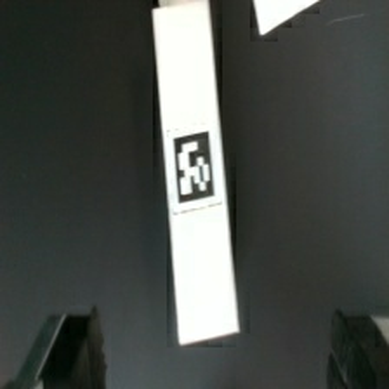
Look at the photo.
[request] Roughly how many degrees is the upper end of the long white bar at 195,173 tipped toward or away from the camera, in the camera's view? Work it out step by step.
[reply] Ends: upper 183,2; lower 206,339
Axis, lower to upper (right, down, forward): [-0.12, -0.99, 0.08]
Result: Away by 8°
